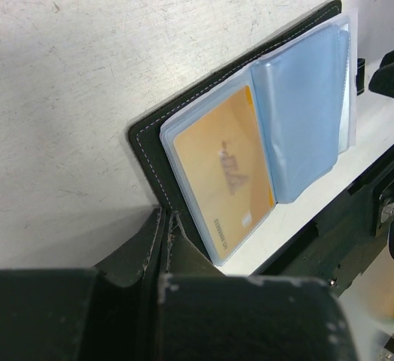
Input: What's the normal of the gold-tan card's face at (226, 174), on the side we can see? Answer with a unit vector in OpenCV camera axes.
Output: x=0.64, y=0.25, z=-0.72
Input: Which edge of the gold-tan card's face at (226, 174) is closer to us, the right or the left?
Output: left
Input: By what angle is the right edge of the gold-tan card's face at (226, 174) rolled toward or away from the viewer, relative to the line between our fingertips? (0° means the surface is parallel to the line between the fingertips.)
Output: 37 degrees away
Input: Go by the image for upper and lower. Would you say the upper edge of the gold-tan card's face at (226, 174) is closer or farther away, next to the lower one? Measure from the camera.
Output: closer
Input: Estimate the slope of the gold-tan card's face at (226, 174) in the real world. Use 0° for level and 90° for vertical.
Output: 3 degrees
